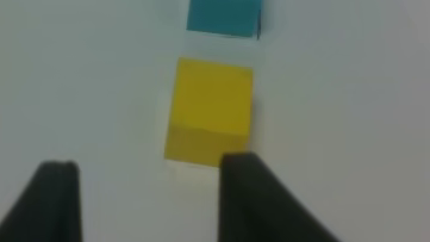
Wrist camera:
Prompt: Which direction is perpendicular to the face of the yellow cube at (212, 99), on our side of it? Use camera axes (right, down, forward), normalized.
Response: [0.11, -0.47, -0.88]

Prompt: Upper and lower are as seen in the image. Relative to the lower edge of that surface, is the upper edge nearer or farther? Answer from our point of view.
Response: Farther.

